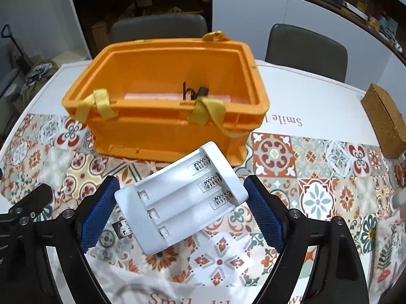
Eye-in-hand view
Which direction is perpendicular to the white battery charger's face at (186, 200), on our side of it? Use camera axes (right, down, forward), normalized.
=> [0.11, -0.35, -0.93]
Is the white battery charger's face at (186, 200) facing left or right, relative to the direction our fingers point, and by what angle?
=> Left by 1°
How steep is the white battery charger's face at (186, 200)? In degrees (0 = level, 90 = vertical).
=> 10°
